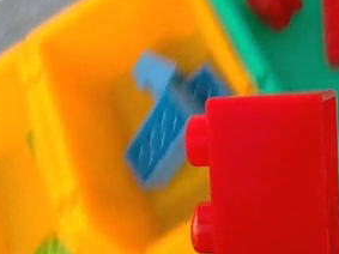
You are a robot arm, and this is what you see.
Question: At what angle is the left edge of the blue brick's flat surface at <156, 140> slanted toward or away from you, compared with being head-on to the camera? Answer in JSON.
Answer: {"direction": "away", "degrees": 41}

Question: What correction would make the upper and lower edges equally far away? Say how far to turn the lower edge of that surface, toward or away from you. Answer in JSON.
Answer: {"turn": "toward", "degrees": 3}

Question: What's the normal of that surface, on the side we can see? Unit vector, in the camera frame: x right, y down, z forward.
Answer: x=-0.63, y=0.01, z=-0.77

